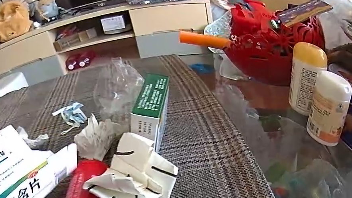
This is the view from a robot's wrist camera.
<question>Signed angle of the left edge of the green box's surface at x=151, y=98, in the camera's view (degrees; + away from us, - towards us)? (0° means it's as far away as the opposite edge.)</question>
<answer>-4</answer>
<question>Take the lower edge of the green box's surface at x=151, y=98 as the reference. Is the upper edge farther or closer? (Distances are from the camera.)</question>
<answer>Farther</answer>
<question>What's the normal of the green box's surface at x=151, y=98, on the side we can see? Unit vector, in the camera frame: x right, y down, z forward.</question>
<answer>[0.10, -0.88, -0.46]</answer>
